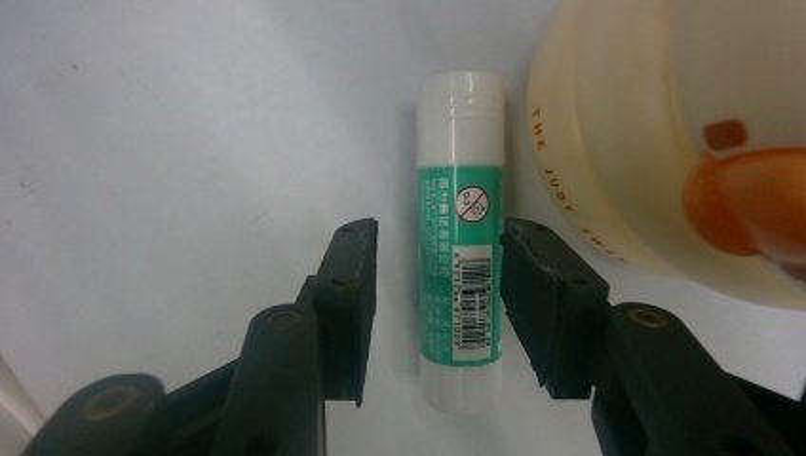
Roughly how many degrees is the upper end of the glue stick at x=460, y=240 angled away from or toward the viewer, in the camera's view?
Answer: 8° toward.
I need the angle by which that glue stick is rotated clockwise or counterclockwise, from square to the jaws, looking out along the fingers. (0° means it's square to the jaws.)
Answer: 1° CCW.
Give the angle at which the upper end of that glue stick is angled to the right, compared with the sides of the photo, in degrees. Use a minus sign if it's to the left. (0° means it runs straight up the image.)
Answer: 0
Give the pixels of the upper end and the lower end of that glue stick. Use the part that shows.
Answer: x=459, y=72 and x=460, y=412
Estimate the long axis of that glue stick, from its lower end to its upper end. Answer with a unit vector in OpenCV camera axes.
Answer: (-0.01, -1.00, -0.08)
